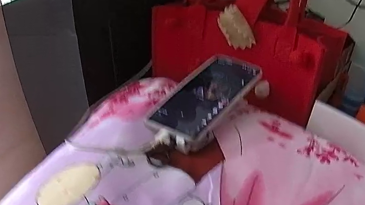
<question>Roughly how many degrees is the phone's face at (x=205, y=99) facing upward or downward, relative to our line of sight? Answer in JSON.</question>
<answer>{"direction": "up", "degrees": 49}</answer>
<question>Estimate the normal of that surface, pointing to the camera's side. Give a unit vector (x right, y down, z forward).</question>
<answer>[-0.13, -0.75, -0.65]</answer>
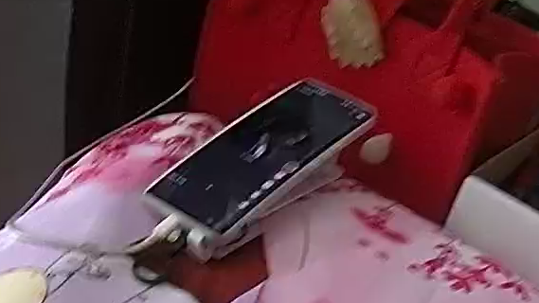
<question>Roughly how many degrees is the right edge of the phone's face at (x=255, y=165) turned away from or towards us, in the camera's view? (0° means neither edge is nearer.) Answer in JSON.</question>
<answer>{"direction": "towards", "degrees": 3}</answer>
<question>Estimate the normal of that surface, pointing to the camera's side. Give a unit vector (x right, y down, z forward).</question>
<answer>[-0.01, -0.76, -0.64]</answer>
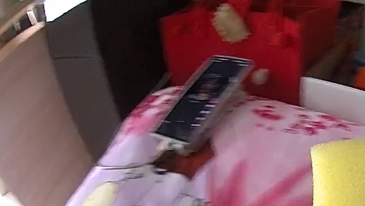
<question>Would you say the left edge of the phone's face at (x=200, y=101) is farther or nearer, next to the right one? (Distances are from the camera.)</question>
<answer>farther</answer>
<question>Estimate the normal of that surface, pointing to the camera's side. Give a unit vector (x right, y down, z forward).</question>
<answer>[-0.38, -0.68, -0.62]</answer>
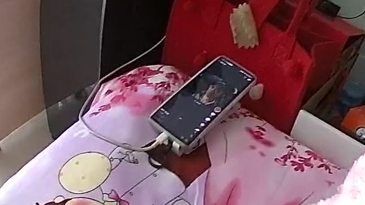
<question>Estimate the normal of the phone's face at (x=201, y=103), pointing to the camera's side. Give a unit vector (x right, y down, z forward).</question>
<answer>[-0.03, -0.66, -0.75]</answer>
